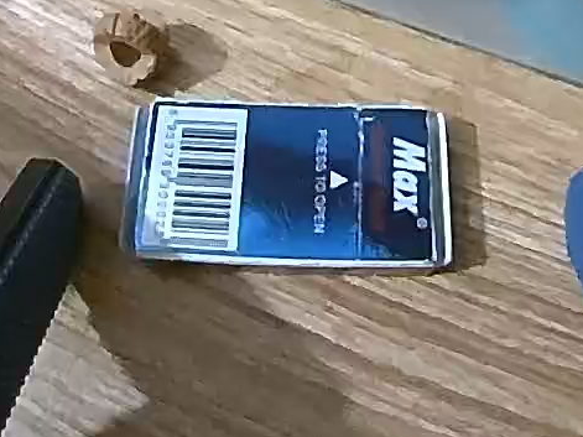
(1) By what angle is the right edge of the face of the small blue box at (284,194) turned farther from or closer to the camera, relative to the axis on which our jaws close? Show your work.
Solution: Normal (right, down, forward): [-0.01, -0.28, -0.96]
Line between the fingertips: [1.00, 0.01, -0.03]
Result: 1 deg farther from the camera
